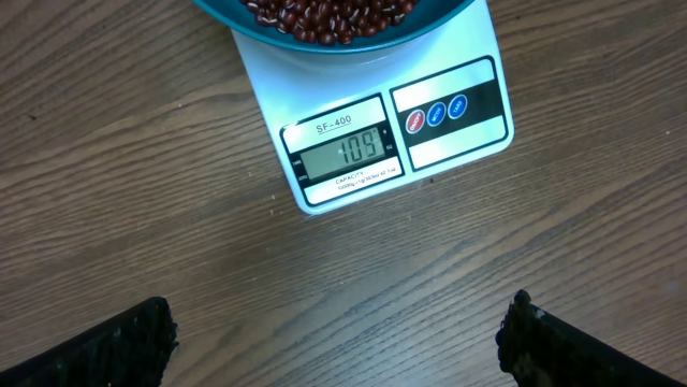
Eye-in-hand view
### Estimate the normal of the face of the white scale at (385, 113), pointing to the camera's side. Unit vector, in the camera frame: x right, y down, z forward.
[0.06, 0.24, -0.97]

